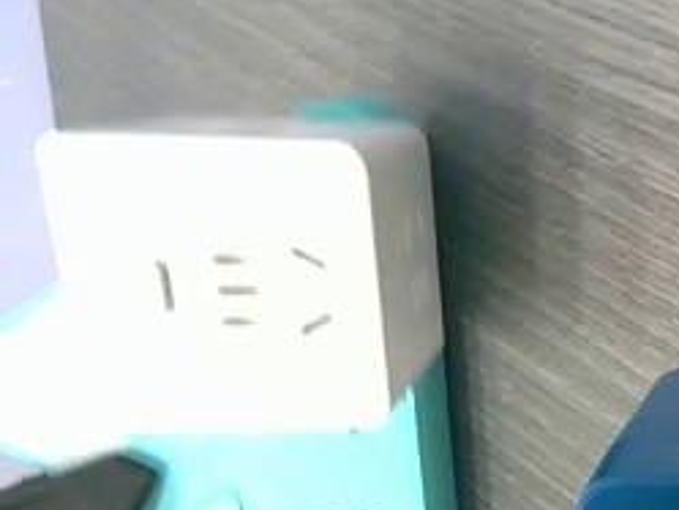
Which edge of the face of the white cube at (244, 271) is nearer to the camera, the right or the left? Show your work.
Normal (right, down, forward): (-0.23, 0.19, -0.96)
Result: Right

